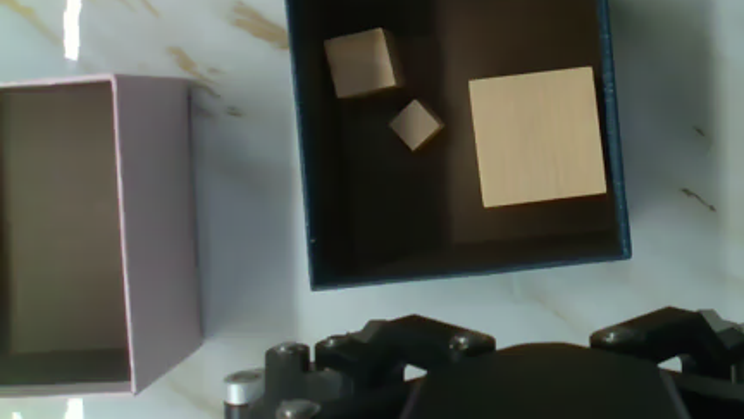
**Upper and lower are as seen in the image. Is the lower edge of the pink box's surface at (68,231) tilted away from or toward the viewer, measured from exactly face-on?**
away from the viewer

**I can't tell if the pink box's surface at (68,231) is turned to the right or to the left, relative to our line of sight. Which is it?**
to the left

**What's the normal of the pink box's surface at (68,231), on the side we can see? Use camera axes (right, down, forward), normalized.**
(-0.21, 0.13, -0.97)

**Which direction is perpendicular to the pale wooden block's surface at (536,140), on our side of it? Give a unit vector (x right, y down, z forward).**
(-0.24, 0.17, -0.95)

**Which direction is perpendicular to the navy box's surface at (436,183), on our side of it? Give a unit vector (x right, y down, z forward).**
(-0.20, 0.14, -0.97)

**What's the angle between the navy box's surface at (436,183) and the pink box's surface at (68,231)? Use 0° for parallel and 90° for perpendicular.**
1°

